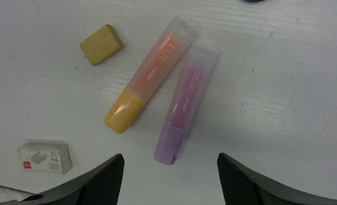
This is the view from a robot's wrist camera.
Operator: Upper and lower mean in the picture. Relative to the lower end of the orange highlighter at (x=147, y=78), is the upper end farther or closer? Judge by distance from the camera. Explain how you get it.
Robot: Ends: upper (x=185, y=22); lower (x=112, y=130)
Axis, lower to upper (right, down, forward): x=0.58, y=-0.78, z=-0.21
Result: closer
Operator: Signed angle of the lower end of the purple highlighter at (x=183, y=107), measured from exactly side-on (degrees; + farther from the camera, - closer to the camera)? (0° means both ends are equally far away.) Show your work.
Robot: Ends: lower (x=162, y=162); upper (x=206, y=49)
Axis, upper to lower (right, down, forward): x=-0.35, y=0.93, z=0.10
Result: 6
